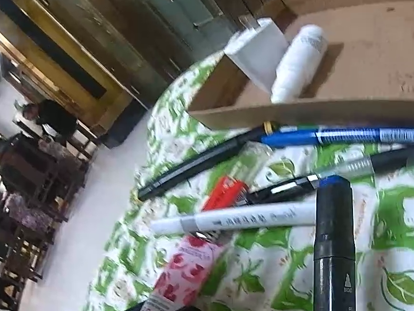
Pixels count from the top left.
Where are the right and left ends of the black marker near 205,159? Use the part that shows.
276,126 and 139,199
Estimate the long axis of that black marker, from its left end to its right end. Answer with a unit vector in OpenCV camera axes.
[0.80, -0.40, -0.44]
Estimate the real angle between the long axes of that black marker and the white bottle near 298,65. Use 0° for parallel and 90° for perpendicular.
57 degrees
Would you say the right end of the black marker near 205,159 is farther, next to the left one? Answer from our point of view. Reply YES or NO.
NO
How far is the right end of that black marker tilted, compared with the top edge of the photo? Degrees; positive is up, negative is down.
28
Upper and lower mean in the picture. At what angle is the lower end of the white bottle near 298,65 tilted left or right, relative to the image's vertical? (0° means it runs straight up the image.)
27 degrees left
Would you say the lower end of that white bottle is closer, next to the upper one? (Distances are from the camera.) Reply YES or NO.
YES
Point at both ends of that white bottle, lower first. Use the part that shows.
279,105 and 319,26
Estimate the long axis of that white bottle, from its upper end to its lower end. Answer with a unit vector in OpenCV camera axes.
[-0.33, 0.92, -0.21]
